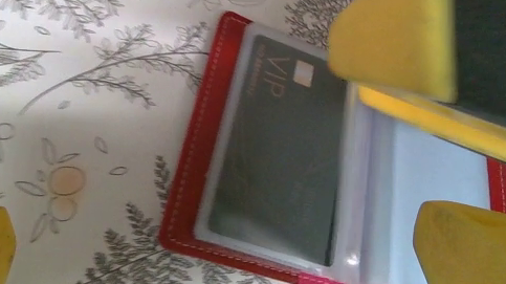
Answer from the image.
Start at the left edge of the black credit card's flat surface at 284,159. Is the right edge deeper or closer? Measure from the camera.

Deeper.

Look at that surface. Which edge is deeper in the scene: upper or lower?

Upper.

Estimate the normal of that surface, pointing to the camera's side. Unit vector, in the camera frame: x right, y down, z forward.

[0.36, -0.18, -0.91]

